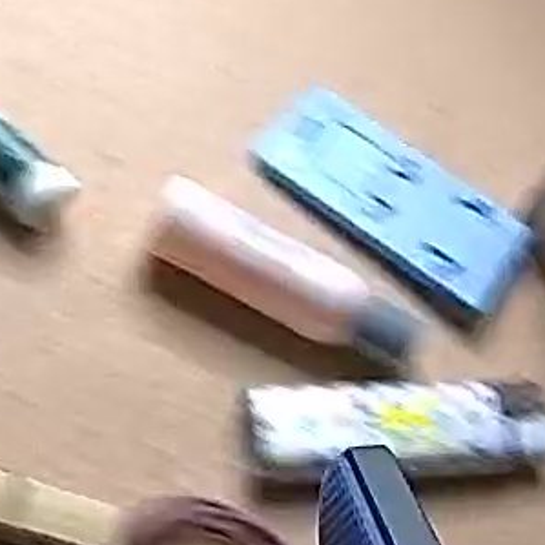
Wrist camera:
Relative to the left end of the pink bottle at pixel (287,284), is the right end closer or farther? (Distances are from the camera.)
farther

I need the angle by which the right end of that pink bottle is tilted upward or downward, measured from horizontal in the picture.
downward by 28 deg

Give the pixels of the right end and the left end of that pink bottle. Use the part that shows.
(423,356) and (151,212)

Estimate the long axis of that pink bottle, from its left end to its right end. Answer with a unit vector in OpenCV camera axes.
(0.88, 0.46, 0.14)

